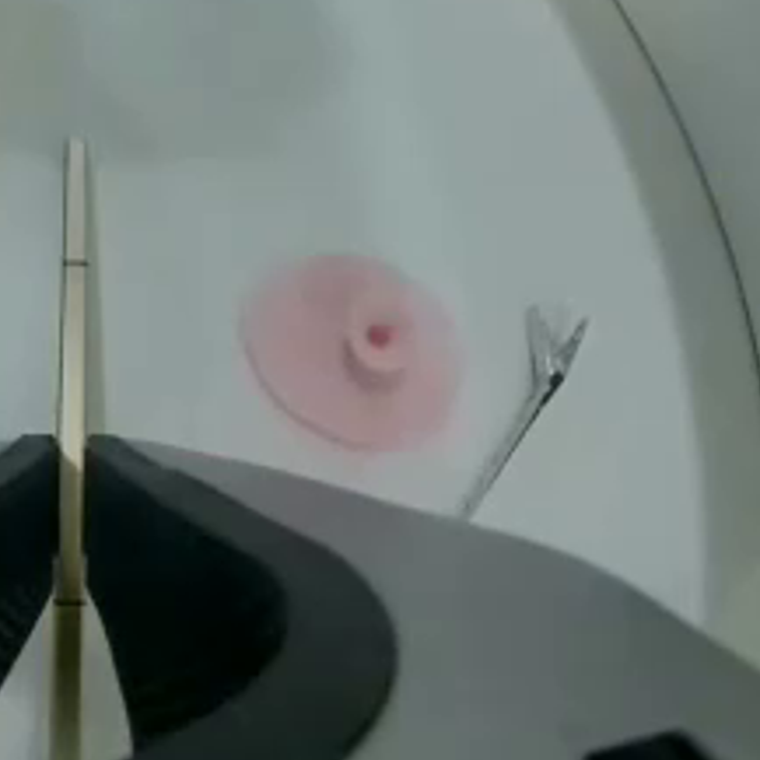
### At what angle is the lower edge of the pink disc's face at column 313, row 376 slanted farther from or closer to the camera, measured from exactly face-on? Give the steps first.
Normal (right, down, forward): (0.42, -0.13, -0.90)
Result: Closer by 8°.

